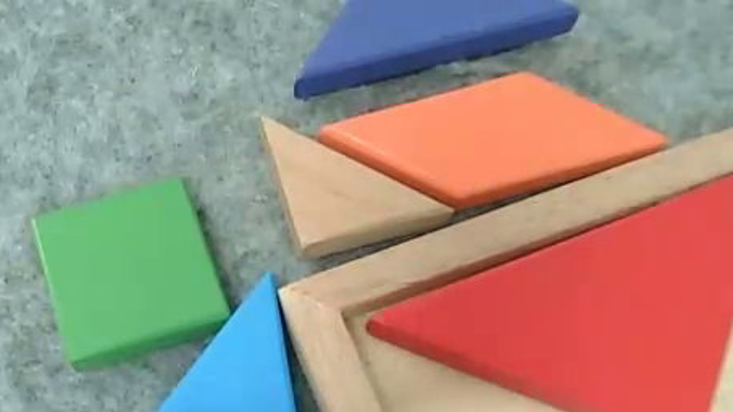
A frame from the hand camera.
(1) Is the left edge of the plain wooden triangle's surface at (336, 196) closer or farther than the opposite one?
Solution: Closer.
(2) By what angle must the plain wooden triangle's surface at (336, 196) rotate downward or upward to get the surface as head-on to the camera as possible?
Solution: Turn it downward by 34 degrees.
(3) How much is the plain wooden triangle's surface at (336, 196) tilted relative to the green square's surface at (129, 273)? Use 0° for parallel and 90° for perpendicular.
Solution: 6 degrees.
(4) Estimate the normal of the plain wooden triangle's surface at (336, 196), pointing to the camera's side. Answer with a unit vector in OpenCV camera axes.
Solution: (0.22, -0.54, -0.81)
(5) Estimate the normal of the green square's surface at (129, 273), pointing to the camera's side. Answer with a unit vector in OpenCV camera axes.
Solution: (0.24, -0.44, -0.87)
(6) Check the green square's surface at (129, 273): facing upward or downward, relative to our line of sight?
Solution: Upward.
